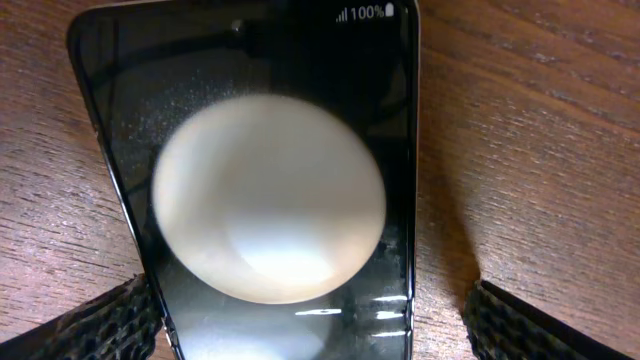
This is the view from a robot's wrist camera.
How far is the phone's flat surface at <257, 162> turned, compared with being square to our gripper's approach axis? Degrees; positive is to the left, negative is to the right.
0

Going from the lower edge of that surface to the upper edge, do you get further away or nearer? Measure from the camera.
nearer

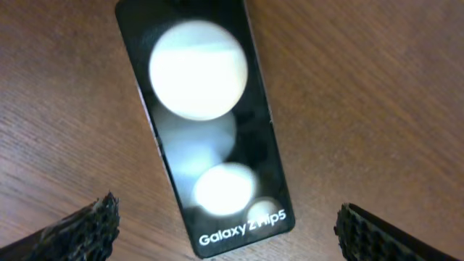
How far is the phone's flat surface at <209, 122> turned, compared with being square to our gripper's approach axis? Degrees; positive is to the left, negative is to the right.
-8

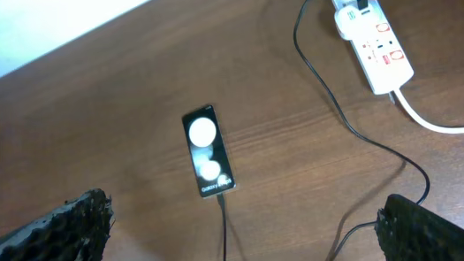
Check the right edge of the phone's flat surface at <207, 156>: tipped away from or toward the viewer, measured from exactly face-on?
toward the viewer

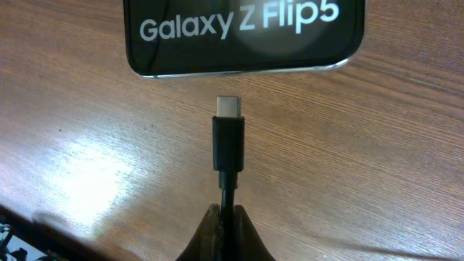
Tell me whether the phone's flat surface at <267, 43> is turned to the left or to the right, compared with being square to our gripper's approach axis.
to the left

